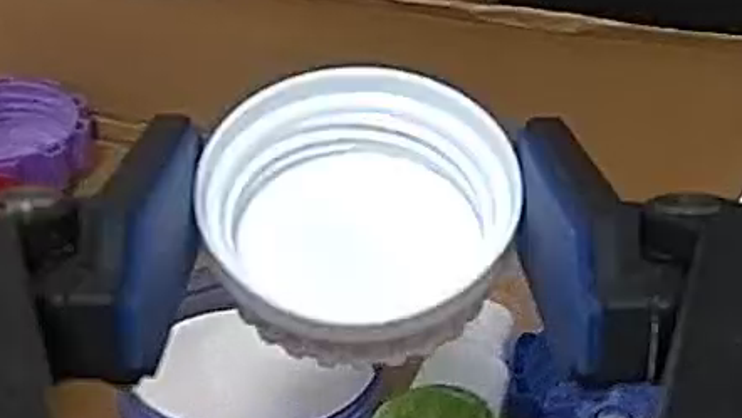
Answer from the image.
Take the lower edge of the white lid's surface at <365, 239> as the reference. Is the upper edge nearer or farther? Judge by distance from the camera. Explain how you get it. Normal (right, down, forward): x=0.03, y=-0.62, z=-0.78
Result: farther
